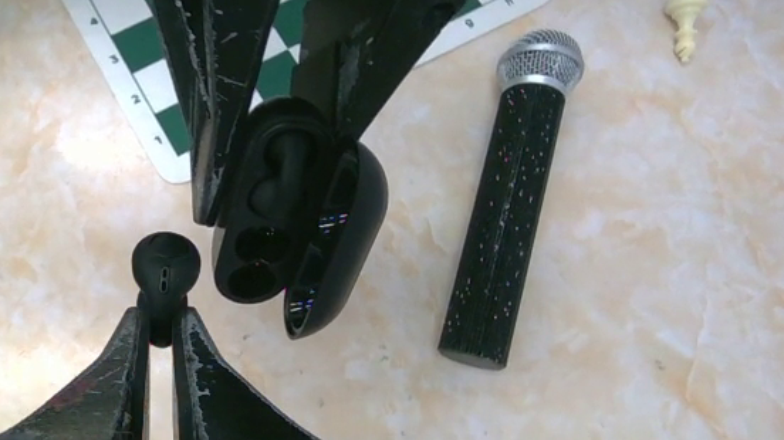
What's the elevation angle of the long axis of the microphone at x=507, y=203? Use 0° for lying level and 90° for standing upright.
3°.
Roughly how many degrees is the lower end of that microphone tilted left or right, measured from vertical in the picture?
Left by 13°.
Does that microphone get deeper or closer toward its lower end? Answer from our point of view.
Closer.
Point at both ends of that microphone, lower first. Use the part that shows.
x=470, y=365 and x=546, y=30
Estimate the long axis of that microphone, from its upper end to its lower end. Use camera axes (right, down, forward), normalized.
(-0.23, 0.92, -0.33)
